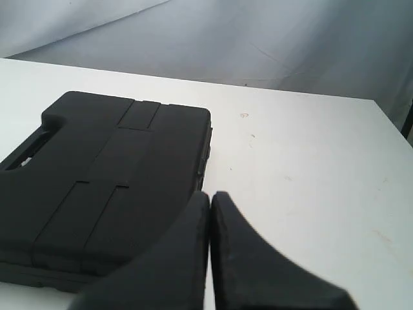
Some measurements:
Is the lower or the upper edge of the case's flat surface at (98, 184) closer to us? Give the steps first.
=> Normal (right, down, forward): (0.10, -0.81, -0.58)
Result: the lower edge
